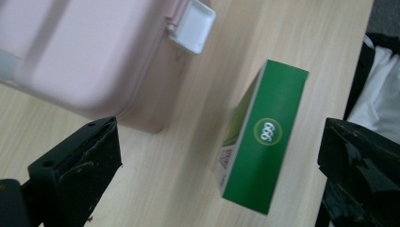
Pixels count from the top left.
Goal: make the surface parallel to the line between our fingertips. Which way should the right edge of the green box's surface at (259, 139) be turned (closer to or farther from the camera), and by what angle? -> turn it 5° farther from the camera
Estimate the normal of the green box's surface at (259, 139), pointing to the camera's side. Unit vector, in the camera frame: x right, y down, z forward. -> x=-0.08, y=-0.22, z=-0.97
